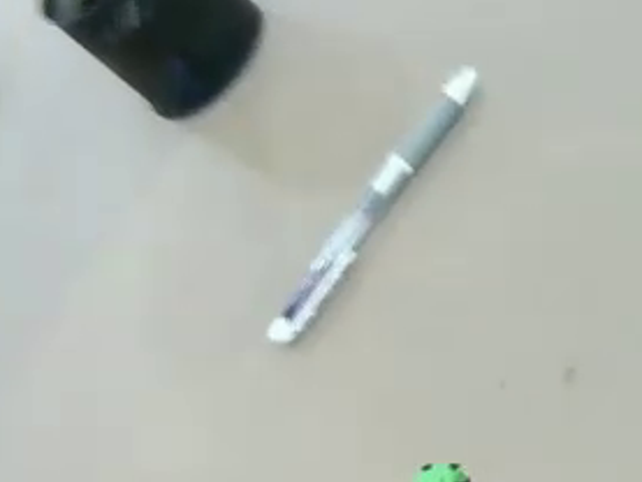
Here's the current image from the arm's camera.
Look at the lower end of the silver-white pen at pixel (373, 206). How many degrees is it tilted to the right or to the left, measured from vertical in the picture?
Left by 37°

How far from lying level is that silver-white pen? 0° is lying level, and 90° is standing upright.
1°

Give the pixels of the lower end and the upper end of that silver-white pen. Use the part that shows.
(275, 344) and (477, 72)

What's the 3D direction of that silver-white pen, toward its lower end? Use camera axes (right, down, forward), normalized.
x=-0.59, y=0.80, z=0.01

